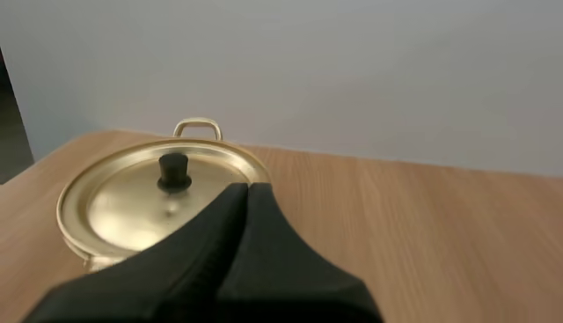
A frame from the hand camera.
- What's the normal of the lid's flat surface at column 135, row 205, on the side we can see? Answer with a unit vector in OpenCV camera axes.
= x=0.01, y=-0.85, z=-0.52
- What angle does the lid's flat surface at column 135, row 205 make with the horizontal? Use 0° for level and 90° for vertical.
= 2 degrees.
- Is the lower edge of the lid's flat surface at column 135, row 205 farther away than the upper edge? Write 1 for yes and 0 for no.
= 0
